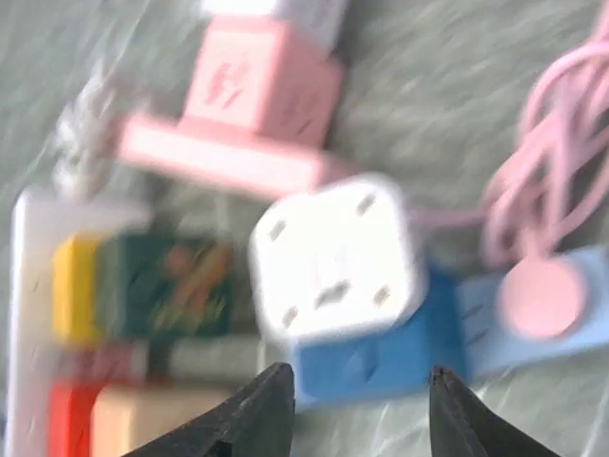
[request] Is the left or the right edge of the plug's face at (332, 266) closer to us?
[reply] right
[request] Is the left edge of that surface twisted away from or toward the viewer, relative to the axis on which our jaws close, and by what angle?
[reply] away by 22°
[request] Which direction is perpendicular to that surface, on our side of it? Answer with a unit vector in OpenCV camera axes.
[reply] x=-0.49, y=-0.18, z=-0.85
